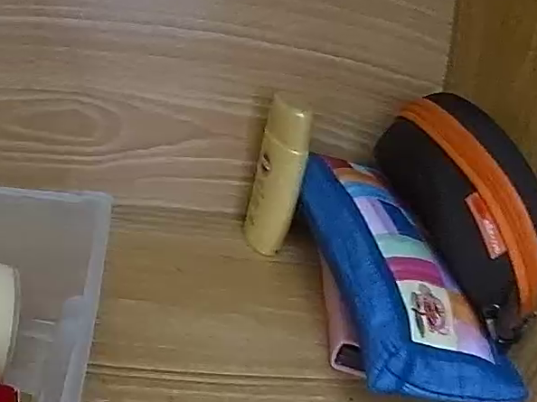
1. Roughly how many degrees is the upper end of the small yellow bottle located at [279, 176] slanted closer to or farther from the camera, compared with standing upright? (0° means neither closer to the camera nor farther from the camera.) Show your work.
Ends: upper [293, 98]; lower [259, 253]
Axis, lower to upper (right, down, forward): (0.24, -0.87, -0.43)
Up: (0.26, -0.87, -0.42)
Result: 1 degree closer
